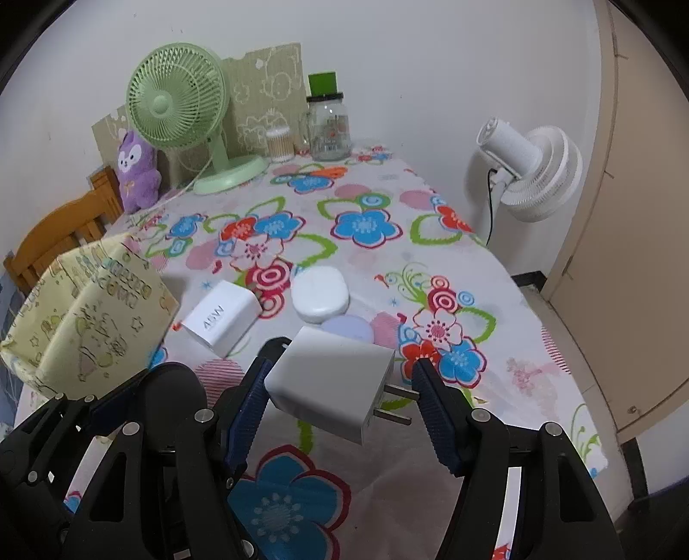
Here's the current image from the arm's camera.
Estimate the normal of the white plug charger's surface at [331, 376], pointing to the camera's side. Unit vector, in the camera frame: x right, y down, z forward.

(-0.09, -0.80, -0.60)

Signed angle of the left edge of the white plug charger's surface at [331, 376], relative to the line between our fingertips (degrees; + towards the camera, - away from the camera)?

-6

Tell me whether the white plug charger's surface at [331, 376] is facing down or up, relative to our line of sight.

Up.

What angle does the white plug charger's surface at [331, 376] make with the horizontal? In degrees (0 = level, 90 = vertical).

7 deg.

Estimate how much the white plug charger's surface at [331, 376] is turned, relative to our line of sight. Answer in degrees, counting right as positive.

-9

